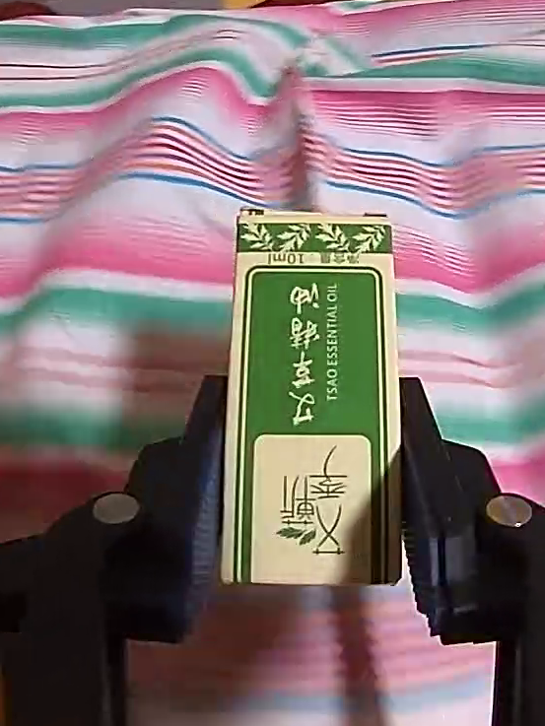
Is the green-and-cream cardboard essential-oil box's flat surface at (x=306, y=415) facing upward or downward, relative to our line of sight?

upward

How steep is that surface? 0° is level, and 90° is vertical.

10 degrees

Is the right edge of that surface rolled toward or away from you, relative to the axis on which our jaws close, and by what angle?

away from me by 2 degrees

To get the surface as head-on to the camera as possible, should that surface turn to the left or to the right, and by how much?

turn it to the left by 3 degrees

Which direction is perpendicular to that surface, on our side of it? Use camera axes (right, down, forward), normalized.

(0.00, -0.31, -0.95)

